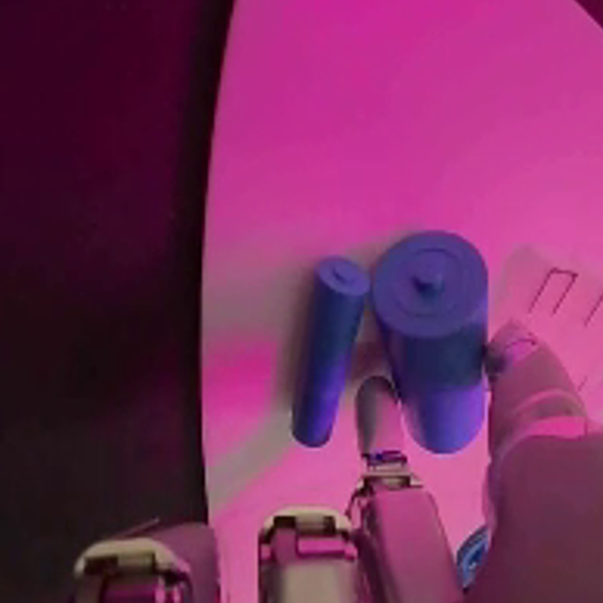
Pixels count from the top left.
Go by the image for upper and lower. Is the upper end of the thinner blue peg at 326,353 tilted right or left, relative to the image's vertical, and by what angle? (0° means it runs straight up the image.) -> Right by 11°.
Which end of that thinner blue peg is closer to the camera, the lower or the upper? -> Upper.
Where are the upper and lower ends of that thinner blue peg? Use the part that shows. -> 347,259 and 309,446
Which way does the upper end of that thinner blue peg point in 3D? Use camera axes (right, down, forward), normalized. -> [0.16, -0.82, -0.55]
